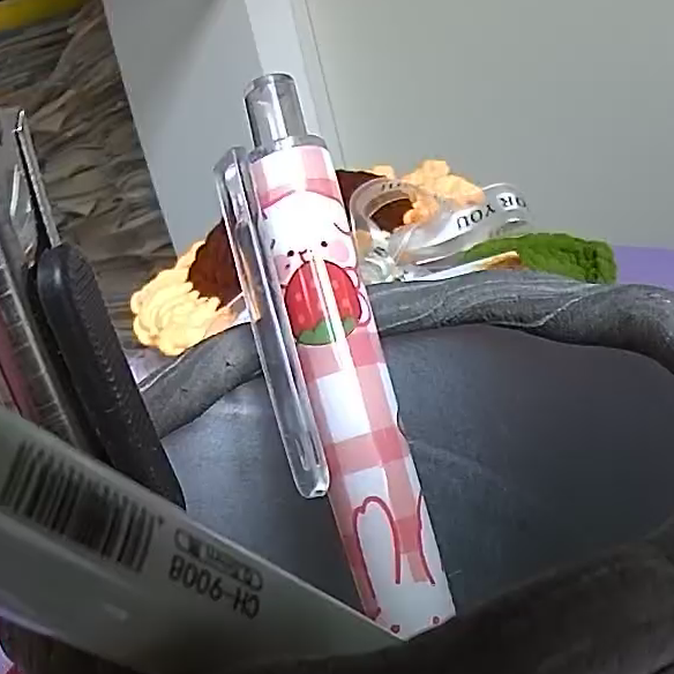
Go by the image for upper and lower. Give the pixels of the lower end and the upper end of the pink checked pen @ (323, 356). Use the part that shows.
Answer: (416, 634) and (242, 82)
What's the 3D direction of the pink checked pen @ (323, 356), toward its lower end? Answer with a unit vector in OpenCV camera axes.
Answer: x=0.30, y=0.94, z=-0.17
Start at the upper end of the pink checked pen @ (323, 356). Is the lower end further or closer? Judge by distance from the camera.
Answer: Closer.
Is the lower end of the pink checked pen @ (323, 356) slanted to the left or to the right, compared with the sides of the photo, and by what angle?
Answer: 18° right.
